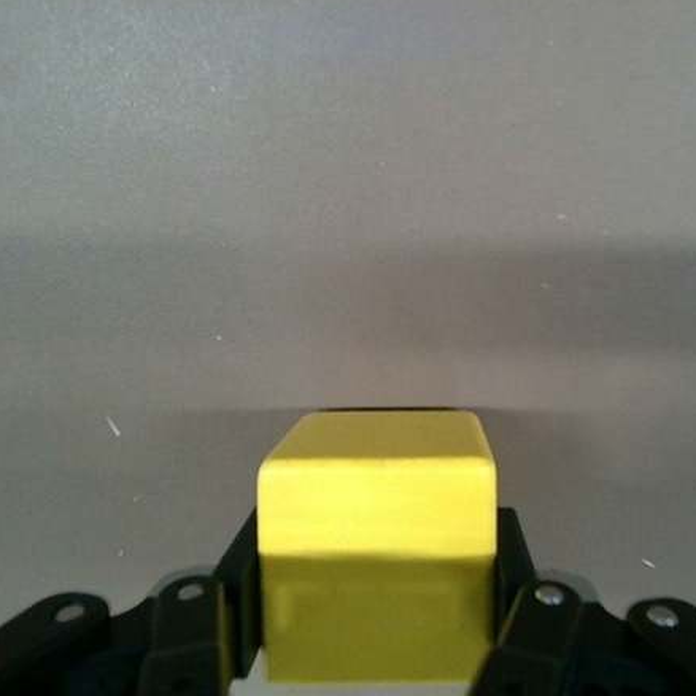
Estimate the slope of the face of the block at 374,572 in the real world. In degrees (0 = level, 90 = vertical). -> 13°
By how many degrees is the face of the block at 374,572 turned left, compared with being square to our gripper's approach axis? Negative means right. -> 0
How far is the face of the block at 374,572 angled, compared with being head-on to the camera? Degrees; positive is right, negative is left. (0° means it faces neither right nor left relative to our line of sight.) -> -5
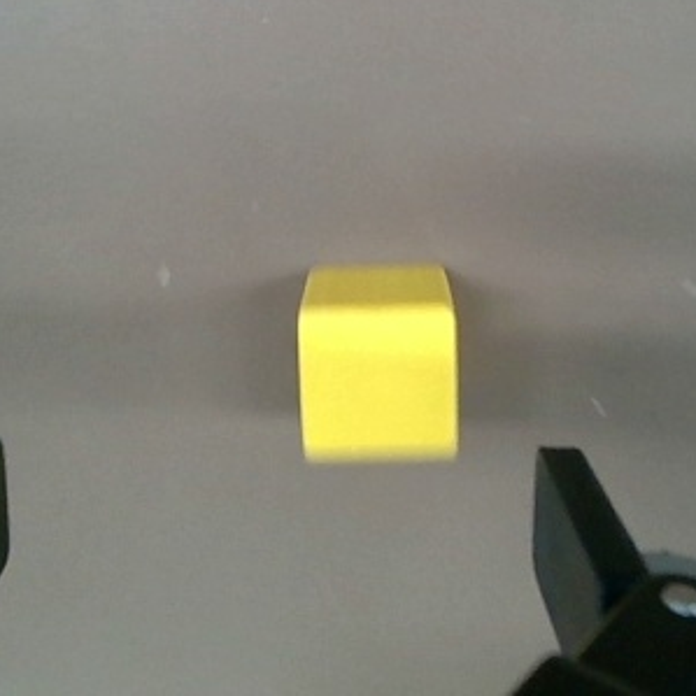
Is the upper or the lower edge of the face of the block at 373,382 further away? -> the lower edge
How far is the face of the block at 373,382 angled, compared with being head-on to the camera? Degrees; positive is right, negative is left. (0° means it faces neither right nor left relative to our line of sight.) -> -3
